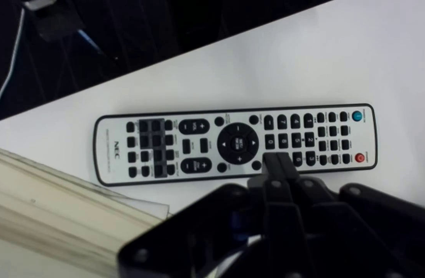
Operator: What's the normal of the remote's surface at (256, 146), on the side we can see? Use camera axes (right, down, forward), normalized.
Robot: x=0.09, y=-0.03, z=-1.00
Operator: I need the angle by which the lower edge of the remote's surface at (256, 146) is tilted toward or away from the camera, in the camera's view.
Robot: 0 deg
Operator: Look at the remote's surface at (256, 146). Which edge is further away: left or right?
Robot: the right edge
